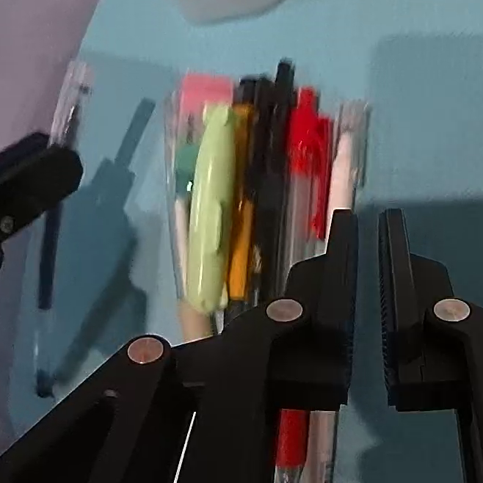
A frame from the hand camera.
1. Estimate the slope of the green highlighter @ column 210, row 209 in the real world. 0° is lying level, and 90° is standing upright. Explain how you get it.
Ends: upper column 221, row 103; lower column 205, row 314
Axis, lower to upper (right, down, forward): (0.07, -1.00, -0.04)
Up: (-0.44, -0.15, -0.89)
Result: 8°.
